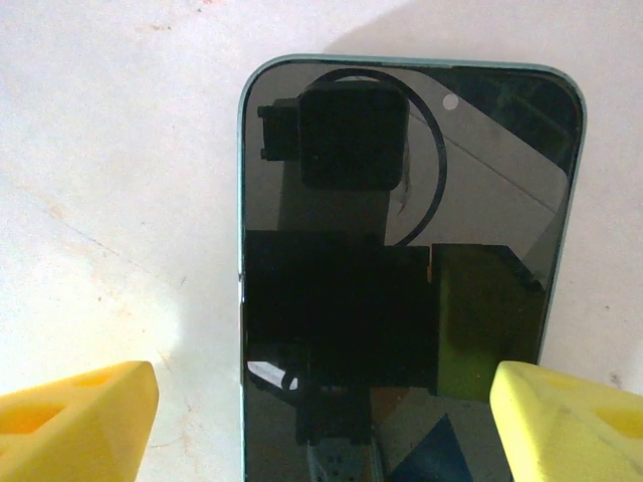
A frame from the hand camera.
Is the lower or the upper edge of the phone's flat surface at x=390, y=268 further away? Lower.
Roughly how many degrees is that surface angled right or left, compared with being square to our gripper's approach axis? 0 degrees.
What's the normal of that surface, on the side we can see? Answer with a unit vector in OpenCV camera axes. [-0.01, 0.20, -0.98]
